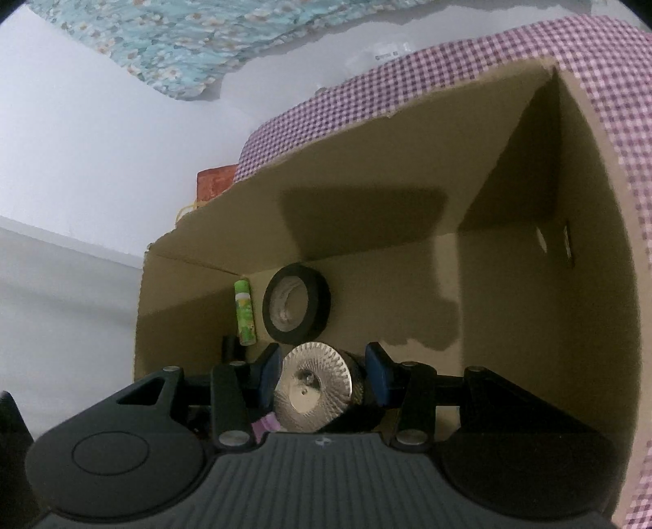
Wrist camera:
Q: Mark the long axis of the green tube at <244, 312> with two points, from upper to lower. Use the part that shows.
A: <241, 278> and <248, 346>
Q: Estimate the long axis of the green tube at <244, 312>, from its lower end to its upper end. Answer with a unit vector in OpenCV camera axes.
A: [-0.18, -0.90, 0.38]
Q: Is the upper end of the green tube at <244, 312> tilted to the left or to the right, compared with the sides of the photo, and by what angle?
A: To the left by 6°
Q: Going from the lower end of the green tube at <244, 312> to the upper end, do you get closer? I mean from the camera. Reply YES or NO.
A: NO
